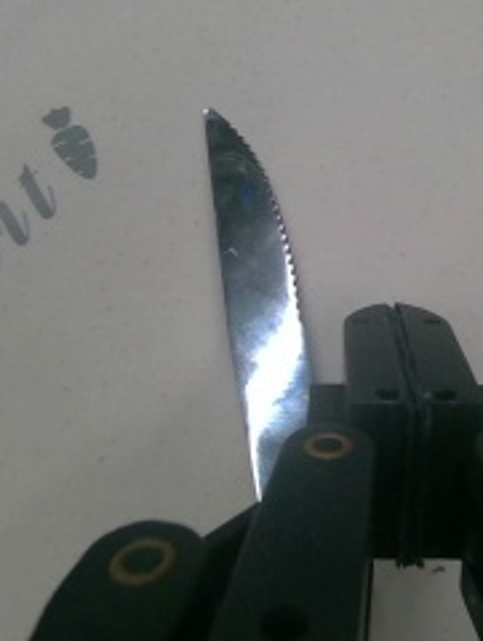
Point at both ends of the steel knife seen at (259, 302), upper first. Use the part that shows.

(231, 108) and (286, 490)

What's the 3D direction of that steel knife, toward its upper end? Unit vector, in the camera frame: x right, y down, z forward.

x=-0.12, y=-0.94, z=0.31

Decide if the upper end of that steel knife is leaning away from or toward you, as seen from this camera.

away from me

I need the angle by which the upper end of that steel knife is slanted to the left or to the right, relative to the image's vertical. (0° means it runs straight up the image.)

8° to the left

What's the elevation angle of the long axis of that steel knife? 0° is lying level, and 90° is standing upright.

1°

